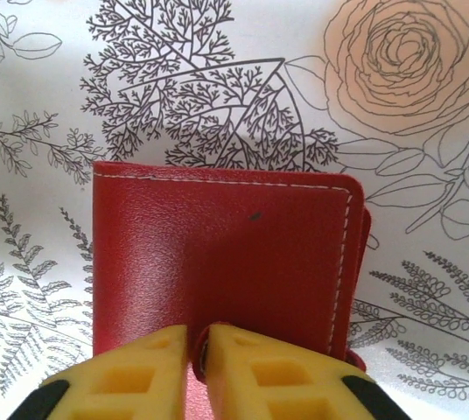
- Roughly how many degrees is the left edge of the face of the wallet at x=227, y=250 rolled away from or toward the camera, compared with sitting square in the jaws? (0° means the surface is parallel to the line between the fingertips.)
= away by 16 deg
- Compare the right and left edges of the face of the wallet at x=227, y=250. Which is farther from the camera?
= left
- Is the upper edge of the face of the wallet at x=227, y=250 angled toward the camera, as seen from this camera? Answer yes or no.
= yes
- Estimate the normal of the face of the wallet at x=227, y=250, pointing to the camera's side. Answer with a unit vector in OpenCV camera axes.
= x=-0.18, y=0.17, z=-0.97
